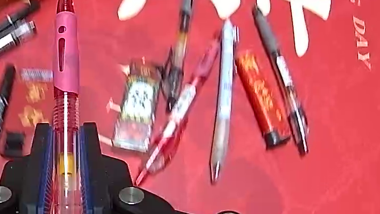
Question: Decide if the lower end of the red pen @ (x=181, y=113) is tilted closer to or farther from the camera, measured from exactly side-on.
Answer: Closer

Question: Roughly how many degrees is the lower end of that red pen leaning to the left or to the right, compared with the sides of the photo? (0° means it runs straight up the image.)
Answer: Left by 27 degrees

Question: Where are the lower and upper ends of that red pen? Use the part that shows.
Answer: (x=139, y=187) and (x=217, y=36)

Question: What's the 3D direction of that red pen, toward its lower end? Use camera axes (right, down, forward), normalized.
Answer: x=-0.39, y=0.79, z=-0.48

